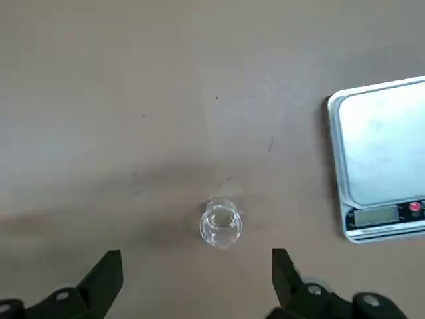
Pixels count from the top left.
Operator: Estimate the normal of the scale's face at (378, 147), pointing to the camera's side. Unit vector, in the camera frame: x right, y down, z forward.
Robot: [-0.06, 0.12, -0.99]
